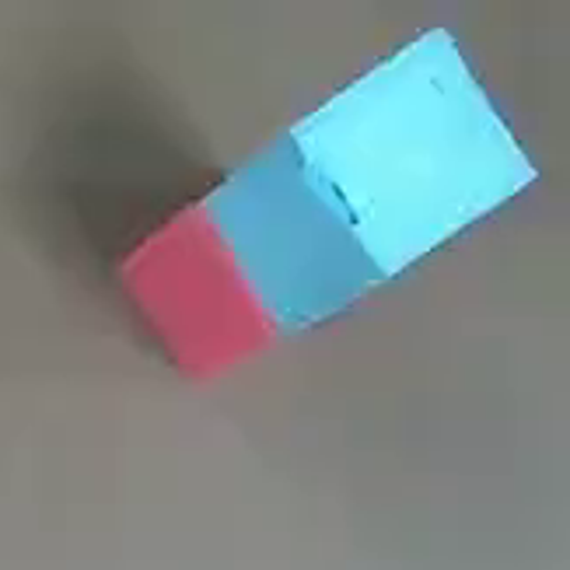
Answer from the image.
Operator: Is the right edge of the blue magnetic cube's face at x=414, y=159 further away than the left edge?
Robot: yep
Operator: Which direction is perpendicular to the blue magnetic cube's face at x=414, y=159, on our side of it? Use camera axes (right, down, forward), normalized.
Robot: x=0.35, y=-0.16, z=-0.92
